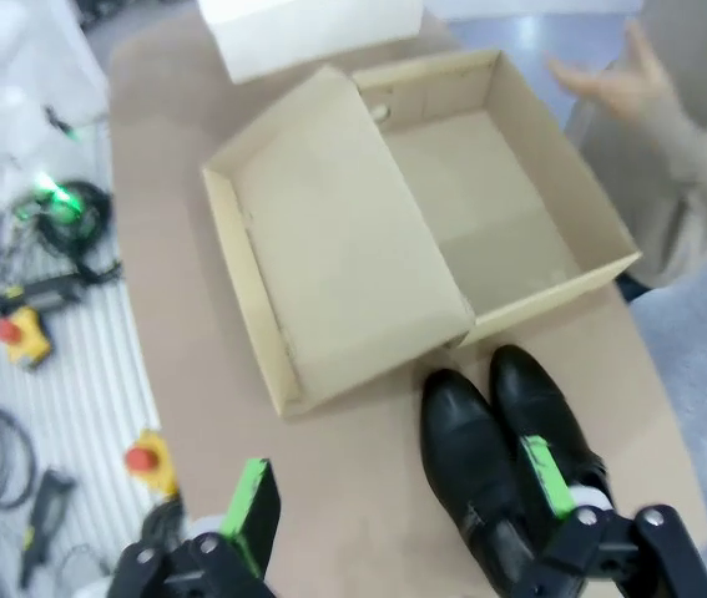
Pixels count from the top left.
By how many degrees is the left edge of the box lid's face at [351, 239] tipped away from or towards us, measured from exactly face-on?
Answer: 35° away
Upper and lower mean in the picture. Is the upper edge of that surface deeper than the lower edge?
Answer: yes
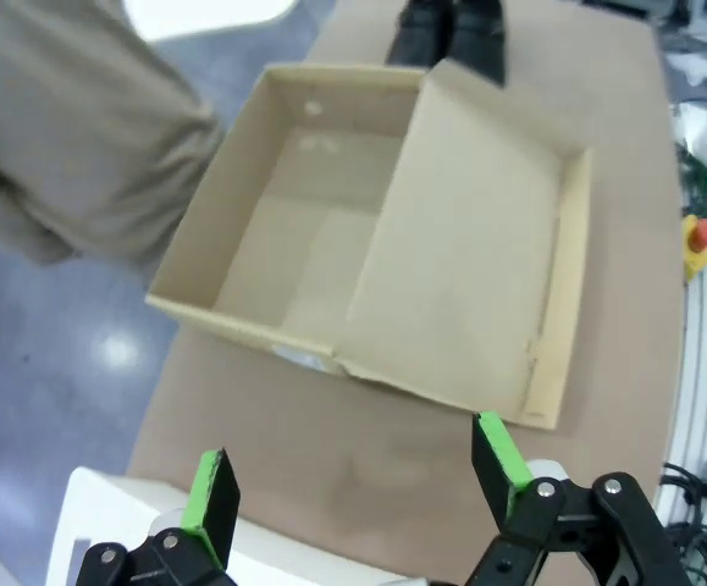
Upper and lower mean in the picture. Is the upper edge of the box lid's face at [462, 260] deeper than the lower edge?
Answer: yes
